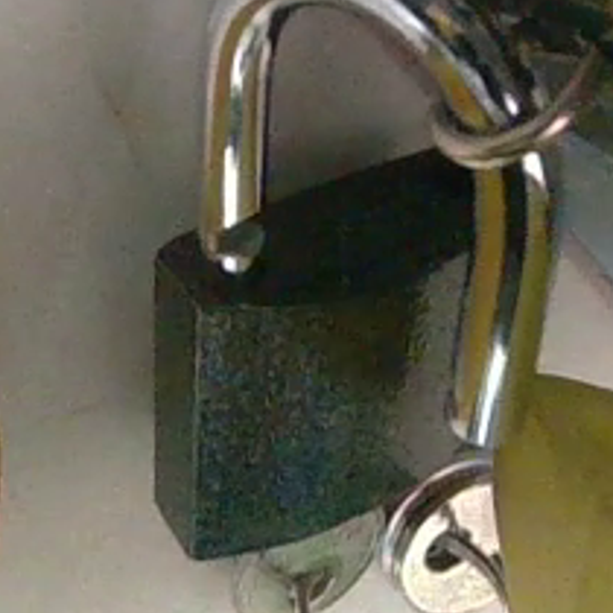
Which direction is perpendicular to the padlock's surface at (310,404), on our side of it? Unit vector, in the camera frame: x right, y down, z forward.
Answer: (0.36, 0.62, -0.69)
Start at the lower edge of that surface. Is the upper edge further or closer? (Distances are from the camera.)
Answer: closer
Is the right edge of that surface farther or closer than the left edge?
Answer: farther
